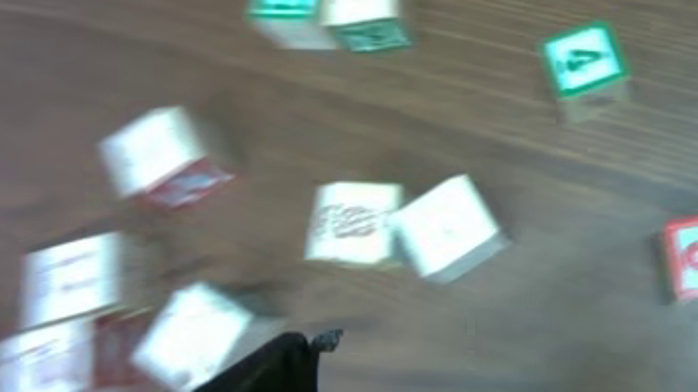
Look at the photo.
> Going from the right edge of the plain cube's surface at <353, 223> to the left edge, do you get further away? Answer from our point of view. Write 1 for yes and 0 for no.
1
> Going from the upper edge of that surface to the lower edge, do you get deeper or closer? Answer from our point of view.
Closer.
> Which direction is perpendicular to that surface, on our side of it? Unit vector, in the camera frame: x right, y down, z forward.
[-0.44, -0.21, -0.87]
